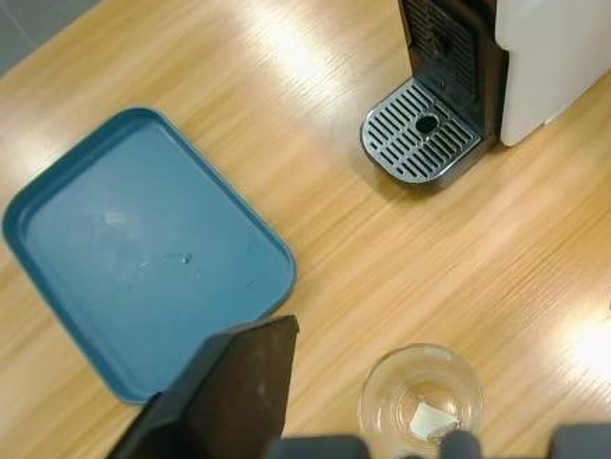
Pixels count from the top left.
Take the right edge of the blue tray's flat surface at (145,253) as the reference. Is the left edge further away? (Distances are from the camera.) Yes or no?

Yes.

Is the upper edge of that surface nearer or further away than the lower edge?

Further away.

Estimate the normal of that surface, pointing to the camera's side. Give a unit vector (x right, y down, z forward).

(-0.33, -0.43, -0.84)

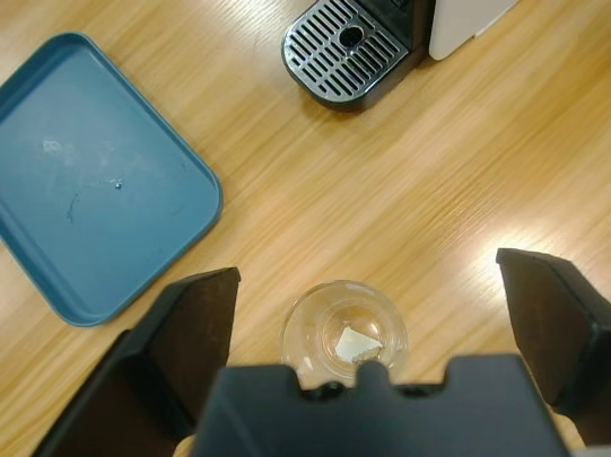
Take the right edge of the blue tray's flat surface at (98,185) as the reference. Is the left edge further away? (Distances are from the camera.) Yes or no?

Yes.

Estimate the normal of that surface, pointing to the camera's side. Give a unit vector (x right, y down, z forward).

(-0.23, -0.24, -0.94)

